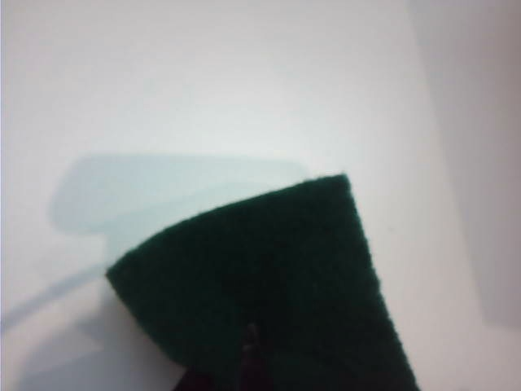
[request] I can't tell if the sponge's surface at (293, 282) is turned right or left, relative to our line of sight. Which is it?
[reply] Right
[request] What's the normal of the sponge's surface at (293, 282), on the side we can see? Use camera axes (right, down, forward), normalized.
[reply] (0.27, -0.12, -0.95)
